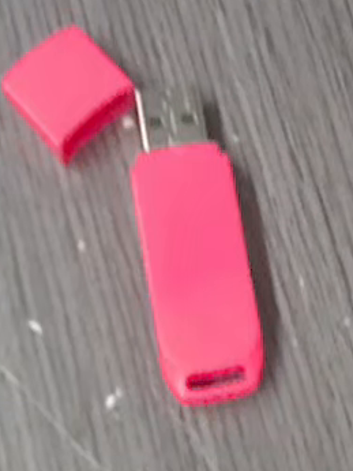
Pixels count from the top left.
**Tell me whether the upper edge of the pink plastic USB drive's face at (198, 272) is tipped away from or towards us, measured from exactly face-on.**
Away

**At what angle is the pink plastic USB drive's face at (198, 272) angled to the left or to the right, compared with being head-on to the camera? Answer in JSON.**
{"direction": "none", "degrees": 0}

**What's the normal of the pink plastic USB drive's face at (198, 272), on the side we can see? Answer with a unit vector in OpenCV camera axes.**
x=-0.02, y=-0.31, z=-0.95

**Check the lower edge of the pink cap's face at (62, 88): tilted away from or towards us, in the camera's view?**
Towards

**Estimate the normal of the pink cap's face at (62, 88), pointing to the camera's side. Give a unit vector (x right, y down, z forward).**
x=-0.06, y=-0.34, z=-0.94

